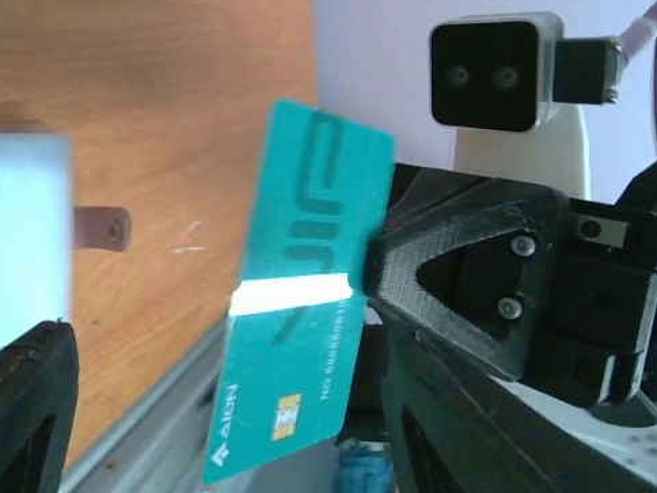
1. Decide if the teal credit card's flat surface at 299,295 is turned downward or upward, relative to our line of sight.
Down.
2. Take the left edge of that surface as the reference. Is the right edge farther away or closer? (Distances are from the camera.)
Farther away.
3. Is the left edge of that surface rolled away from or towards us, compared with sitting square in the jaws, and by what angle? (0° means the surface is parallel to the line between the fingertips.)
Towards by 39 degrees.
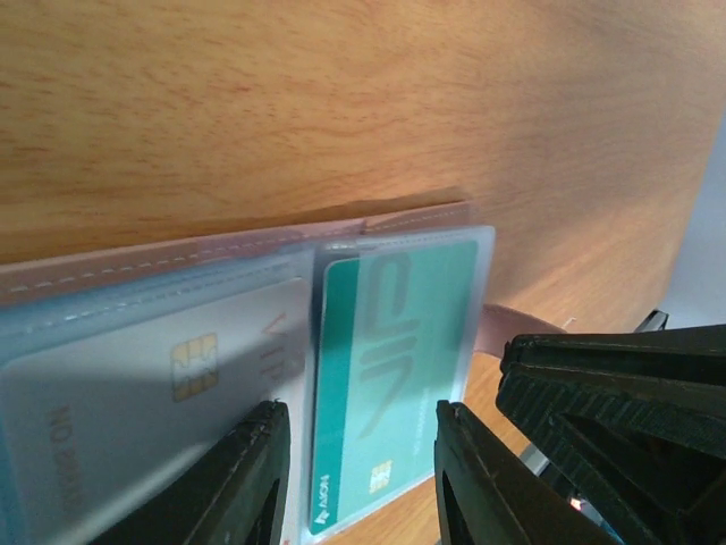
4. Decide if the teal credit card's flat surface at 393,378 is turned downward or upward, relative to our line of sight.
Down.
